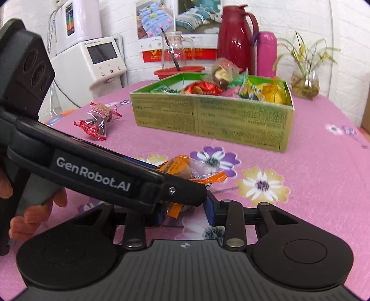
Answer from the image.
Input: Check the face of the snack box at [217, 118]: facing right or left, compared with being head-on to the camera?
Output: Left.
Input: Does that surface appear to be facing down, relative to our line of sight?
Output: Yep.
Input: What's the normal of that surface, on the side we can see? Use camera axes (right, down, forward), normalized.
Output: [-0.46, 0.56, -0.69]
